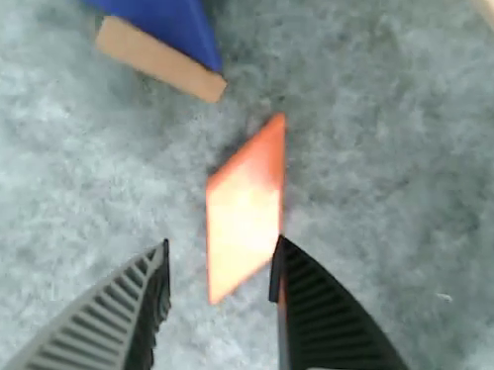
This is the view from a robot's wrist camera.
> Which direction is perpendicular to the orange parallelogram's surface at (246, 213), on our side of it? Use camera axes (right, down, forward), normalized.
(0.08, 0.37, -0.92)
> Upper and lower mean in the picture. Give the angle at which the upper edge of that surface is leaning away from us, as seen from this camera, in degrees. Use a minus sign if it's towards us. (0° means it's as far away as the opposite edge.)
-26
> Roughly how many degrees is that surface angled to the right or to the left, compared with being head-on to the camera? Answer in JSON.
{"direction": "right", "degrees": 5}
